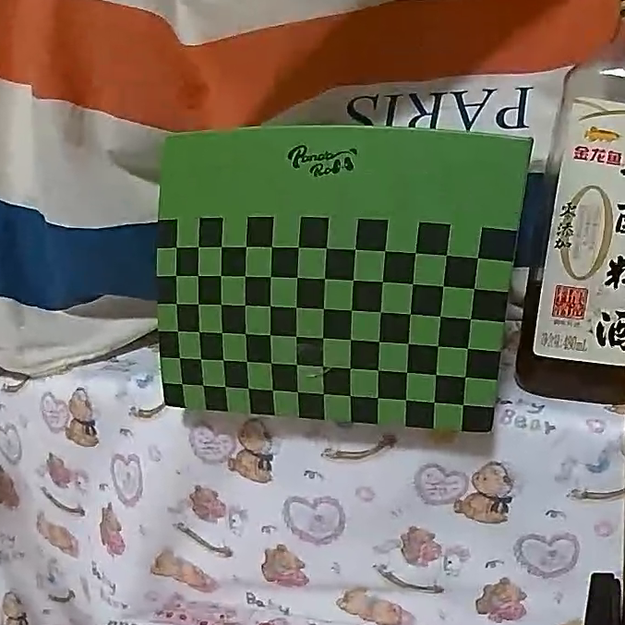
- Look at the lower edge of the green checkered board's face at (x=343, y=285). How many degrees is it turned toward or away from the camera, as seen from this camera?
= 11° away
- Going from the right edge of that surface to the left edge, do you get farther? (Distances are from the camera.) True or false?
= true
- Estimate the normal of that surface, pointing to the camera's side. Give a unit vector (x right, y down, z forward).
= x=-0.32, y=0.23, z=-0.92
